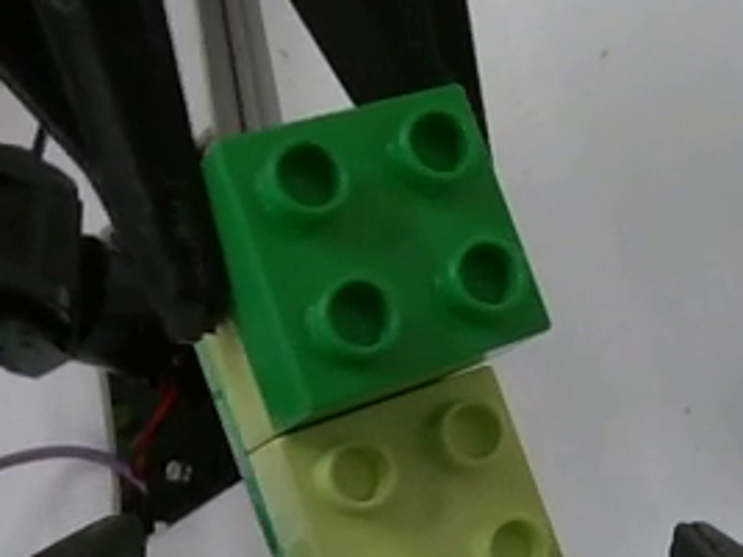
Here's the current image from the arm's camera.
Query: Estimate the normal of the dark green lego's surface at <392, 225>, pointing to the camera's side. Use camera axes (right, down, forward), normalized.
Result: (0.22, -0.27, -0.94)
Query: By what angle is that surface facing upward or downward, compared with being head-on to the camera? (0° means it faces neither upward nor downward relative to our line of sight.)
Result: upward by 19°
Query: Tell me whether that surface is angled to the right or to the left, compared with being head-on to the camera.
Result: to the right
